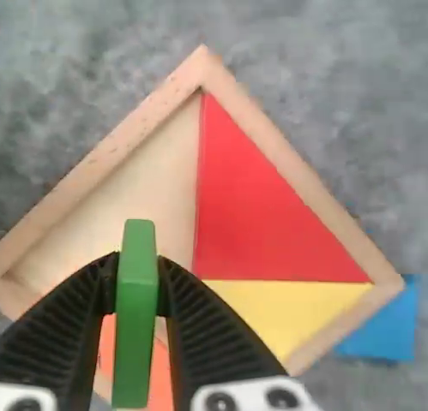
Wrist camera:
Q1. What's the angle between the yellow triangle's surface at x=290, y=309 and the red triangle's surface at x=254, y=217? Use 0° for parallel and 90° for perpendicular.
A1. 2°

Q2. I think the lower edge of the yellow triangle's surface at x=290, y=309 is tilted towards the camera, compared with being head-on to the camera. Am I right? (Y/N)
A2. N

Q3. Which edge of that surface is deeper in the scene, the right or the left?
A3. The right edge

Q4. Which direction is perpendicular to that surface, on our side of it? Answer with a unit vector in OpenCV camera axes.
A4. [0.18, 0.24, -0.95]

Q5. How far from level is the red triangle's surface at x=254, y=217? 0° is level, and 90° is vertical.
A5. 2°

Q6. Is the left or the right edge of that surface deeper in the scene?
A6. The right edge

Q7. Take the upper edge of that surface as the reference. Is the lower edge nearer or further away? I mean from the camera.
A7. Further away

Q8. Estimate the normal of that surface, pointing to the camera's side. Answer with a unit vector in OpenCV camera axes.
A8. [0.17, 0.20, -0.97]

